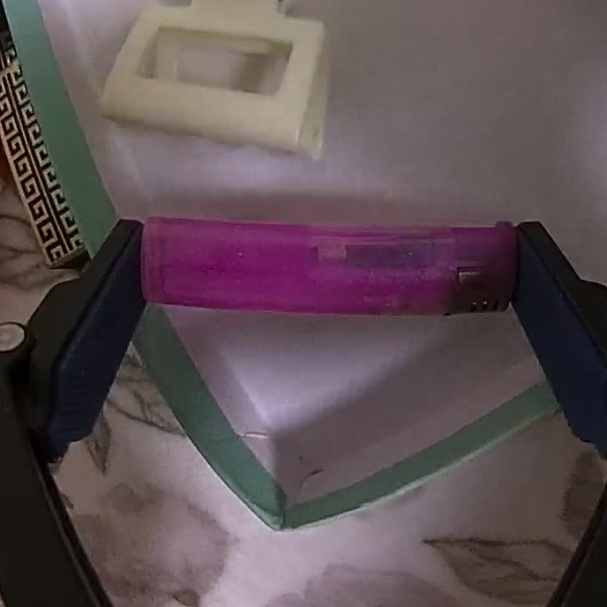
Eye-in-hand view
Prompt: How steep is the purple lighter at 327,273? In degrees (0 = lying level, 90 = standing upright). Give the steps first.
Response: Ends: right 518,270; left 136,259
Axis, left to right (right, down, forward): x=1.00, y=0.04, z=-0.01
Up: x=-0.17, y=0.11, z=-0.98
Result: 9 degrees

